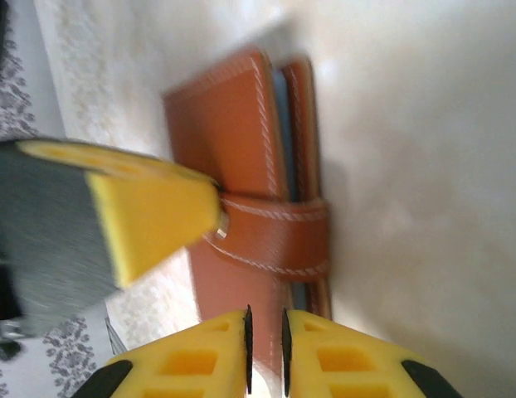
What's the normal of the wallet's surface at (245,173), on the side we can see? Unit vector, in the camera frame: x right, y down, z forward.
x=-0.81, y=0.21, z=-0.55
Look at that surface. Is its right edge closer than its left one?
Yes.
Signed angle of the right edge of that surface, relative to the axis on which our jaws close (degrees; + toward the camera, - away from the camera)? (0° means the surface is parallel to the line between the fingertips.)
53
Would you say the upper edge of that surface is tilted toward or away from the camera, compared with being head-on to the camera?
Toward.
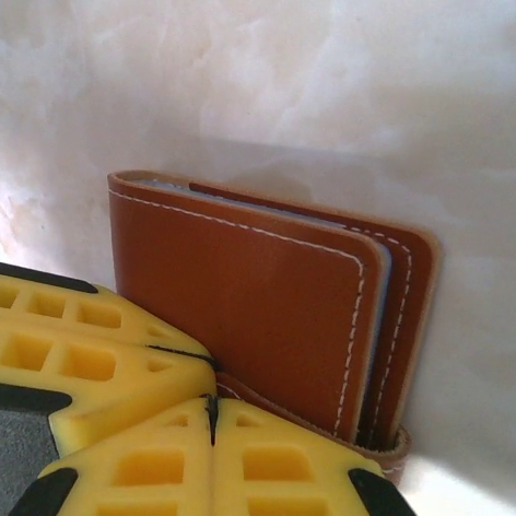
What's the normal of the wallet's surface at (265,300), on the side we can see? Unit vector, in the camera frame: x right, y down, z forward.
x=-0.58, y=0.25, z=-0.77
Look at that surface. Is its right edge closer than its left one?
Yes.
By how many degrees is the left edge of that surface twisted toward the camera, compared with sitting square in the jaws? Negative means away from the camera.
-41
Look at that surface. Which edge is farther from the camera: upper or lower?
The lower edge.
